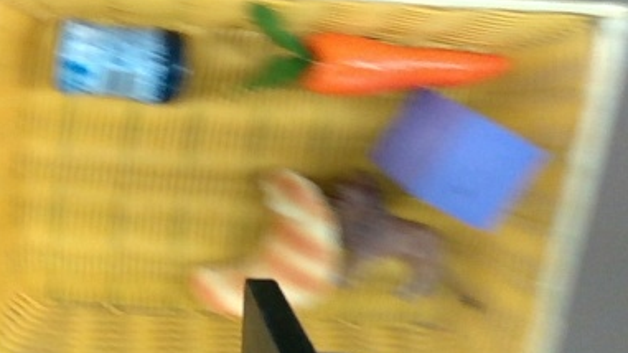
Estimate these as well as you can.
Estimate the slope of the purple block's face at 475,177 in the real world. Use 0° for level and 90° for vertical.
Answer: 1°.
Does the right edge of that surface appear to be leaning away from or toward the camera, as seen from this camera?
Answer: Away.
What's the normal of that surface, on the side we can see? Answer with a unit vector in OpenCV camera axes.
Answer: x=0.29, y=0.37, z=-0.88
